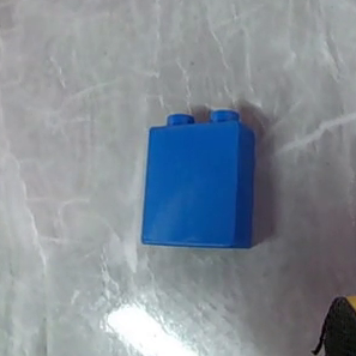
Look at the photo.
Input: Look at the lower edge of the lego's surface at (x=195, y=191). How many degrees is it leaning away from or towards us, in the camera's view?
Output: Towards by 7°.
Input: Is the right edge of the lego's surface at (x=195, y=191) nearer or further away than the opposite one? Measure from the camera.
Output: Nearer.
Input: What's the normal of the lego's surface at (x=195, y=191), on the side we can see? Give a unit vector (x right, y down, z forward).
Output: [-0.45, -0.13, -0.88]
